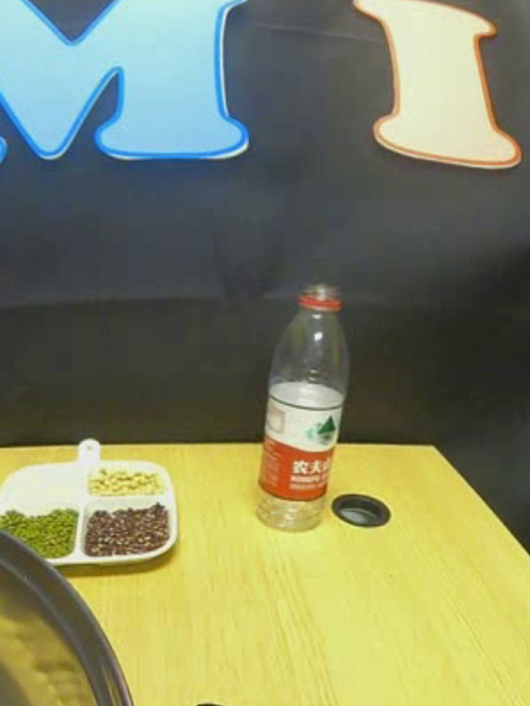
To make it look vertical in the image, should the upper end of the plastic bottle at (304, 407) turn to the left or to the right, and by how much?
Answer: Turn it to the left by 9°
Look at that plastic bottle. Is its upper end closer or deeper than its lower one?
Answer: Closer
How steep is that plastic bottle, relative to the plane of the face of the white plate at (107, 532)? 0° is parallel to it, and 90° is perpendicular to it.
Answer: 79°
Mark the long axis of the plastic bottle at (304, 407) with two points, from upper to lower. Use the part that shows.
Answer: (321, 284) and (283, 529)
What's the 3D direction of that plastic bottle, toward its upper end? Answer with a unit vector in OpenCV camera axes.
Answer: [0.11, -0.99, -0.10]
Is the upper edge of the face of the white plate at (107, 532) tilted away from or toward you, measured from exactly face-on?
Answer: Away from me
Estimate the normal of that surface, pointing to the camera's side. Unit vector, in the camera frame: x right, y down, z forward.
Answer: [0.08, -0.95, -0.29]
